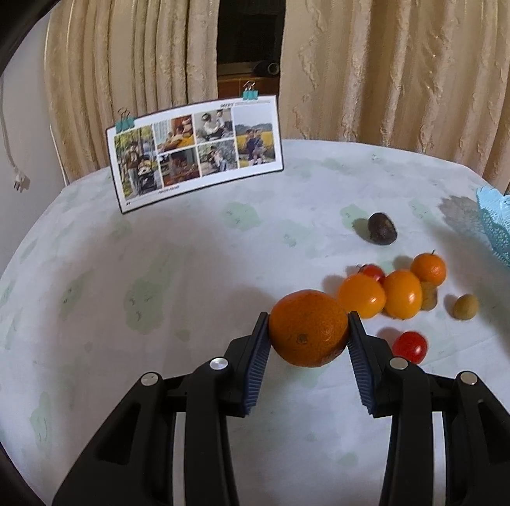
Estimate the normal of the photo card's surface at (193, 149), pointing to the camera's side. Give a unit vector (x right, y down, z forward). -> x=0.32, y=0.36, z=-0.88
